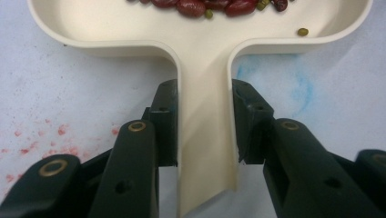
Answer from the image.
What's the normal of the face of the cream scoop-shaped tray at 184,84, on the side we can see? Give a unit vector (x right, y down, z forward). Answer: [0.00, -0.21, -0.98]
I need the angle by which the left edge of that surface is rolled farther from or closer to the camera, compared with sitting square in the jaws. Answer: 0°
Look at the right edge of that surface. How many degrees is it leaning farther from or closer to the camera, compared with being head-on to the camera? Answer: 3° closer
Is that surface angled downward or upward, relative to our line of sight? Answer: up
